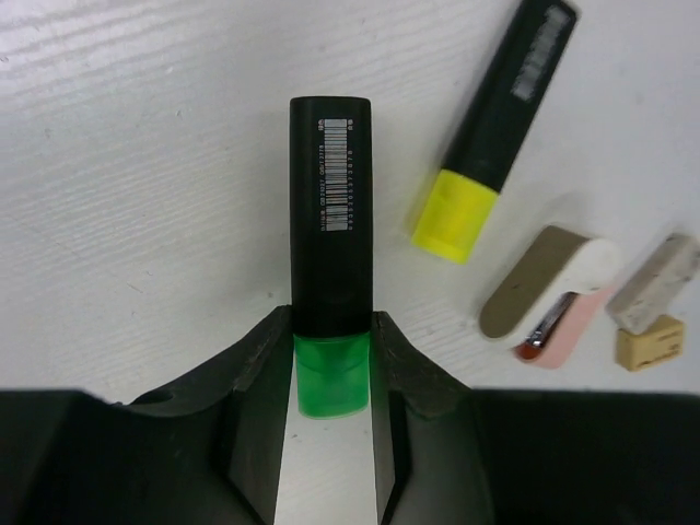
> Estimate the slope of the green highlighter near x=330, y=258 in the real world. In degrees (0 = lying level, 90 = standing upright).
5 degrees.
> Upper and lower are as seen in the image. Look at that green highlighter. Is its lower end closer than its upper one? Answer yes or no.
No.
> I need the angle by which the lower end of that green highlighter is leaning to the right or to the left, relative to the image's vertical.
To the right by 2 degrees.
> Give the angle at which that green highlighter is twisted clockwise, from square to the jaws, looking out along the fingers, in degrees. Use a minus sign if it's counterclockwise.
-1
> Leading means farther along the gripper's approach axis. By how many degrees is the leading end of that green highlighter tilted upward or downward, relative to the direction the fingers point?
Upward by 54 degrees.
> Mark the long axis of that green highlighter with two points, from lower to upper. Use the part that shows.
x=334, y=418 and x=325, y=96
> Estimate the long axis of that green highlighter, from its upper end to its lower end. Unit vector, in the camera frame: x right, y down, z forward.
(0.02, 0.97, 0.24)
